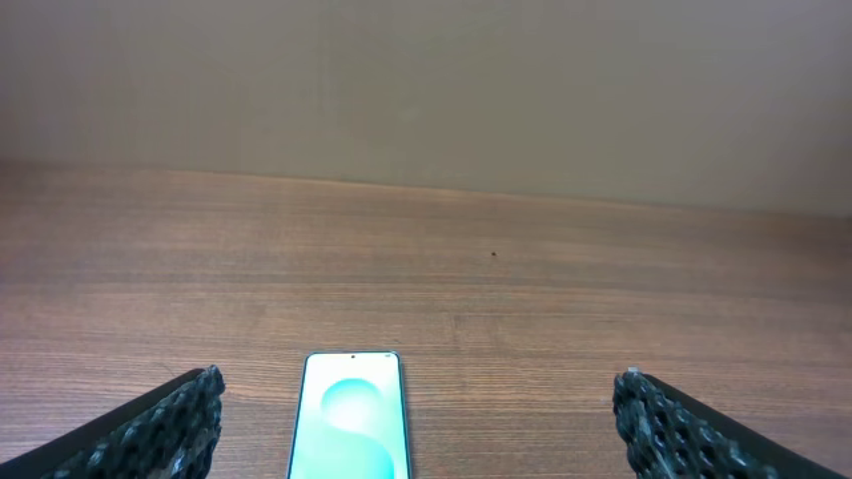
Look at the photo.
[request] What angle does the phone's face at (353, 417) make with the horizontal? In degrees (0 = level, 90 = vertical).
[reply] 1°
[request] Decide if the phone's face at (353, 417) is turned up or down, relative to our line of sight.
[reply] up
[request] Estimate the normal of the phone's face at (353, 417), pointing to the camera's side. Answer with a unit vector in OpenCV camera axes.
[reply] (0.09, -0.86, -0.50)
